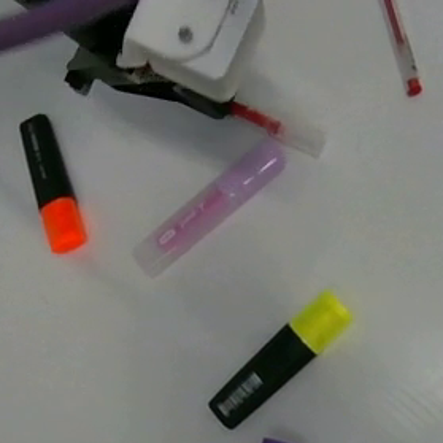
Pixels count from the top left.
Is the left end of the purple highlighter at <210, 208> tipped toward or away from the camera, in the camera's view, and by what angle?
Away by 2°

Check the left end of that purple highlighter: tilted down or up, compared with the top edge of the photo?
Down

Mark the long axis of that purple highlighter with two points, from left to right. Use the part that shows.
<140, 265> and <282, 149>

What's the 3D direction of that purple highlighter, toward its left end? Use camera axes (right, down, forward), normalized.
x=-0.78, y=0.62, z=0.03

